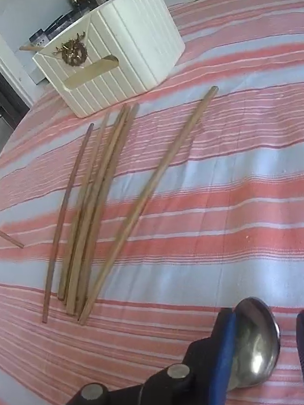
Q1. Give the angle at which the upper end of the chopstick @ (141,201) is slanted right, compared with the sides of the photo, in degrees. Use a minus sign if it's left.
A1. 30

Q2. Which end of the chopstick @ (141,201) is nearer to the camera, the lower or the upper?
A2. lower

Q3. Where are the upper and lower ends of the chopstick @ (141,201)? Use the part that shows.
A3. (217,87) and (82,324)

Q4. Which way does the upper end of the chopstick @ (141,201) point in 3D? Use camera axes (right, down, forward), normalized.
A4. [0.47, -0.82, 0.32]

